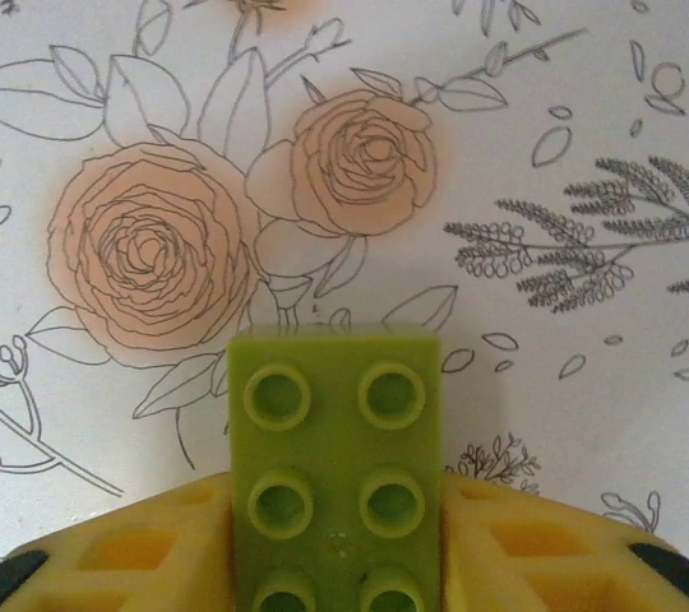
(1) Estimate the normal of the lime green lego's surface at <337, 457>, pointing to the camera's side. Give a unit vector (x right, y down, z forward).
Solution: [0.00, 0.06, -1.00]
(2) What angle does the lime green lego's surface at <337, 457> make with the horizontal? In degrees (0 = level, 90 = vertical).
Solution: 2 deg
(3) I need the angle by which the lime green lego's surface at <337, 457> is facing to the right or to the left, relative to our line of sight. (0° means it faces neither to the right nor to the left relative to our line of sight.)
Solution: left by 1 deg
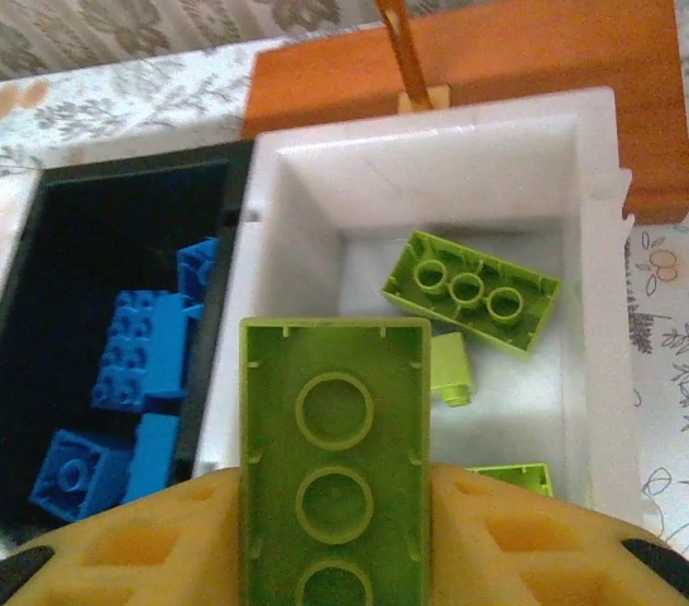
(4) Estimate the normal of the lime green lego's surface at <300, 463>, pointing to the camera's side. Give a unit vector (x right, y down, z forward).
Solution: [-0.02, -0.06, -1.00]
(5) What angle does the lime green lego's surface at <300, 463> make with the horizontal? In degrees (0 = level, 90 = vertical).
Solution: 24 deg
